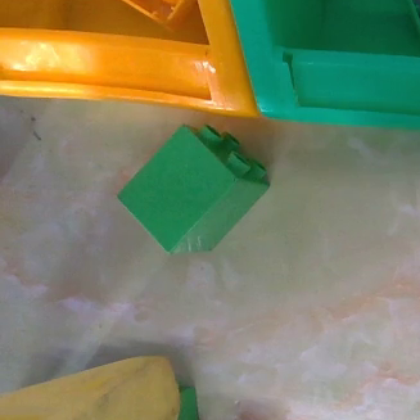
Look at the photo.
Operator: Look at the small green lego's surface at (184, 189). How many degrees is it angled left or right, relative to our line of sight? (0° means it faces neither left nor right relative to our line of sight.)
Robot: Left by 31°
